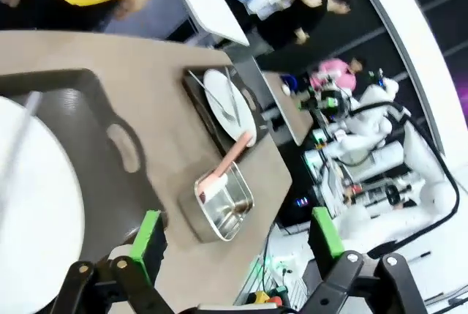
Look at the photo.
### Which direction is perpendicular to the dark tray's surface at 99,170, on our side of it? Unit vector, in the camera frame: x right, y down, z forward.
(0.81, -0.38, -0.45)

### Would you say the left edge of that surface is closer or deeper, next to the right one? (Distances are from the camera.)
Closer.

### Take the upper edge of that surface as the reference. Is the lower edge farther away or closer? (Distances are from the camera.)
Closer.

